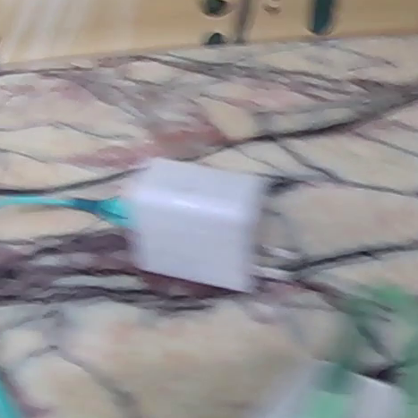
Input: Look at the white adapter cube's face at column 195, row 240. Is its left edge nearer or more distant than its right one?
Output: More distant
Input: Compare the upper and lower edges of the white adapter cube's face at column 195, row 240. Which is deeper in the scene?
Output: The lower edge
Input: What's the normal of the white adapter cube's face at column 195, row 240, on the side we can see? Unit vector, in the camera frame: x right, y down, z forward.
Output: [-0.25, 0.64, -0.72]
